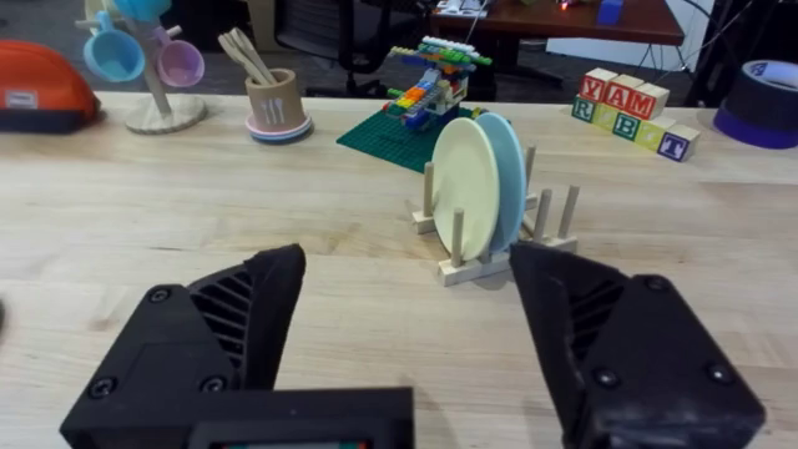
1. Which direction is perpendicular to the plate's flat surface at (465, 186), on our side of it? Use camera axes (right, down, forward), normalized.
x=-0.95, y=0.07, z=-0.32
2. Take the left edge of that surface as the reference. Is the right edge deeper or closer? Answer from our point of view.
closer
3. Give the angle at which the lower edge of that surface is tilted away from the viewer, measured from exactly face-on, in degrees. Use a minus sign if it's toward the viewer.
5
